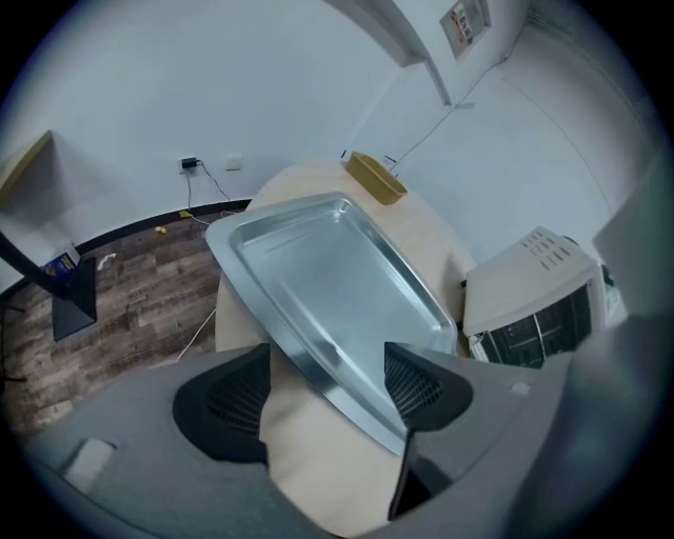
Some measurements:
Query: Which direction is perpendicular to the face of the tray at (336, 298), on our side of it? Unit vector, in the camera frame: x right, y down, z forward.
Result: [0.48, -0.45, -0.75]
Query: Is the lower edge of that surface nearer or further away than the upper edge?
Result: nearer
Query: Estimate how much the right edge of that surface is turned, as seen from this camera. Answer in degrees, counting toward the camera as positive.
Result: -30
